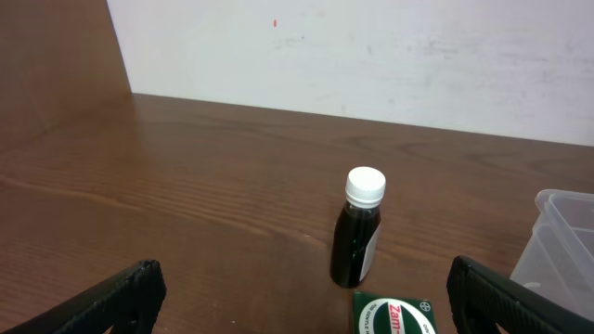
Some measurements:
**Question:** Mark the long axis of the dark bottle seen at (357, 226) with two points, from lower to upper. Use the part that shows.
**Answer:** (343, 287) and (371, 167)

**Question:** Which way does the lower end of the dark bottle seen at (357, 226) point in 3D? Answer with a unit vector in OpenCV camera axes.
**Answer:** [-0.09, 0.89, 0.45]

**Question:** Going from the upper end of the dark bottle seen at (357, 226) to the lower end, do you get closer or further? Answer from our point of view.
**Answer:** Further

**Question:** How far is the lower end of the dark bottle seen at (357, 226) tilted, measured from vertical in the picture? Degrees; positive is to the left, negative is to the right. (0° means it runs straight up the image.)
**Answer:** 13

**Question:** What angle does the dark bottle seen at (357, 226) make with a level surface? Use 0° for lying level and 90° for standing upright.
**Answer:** 83 deg

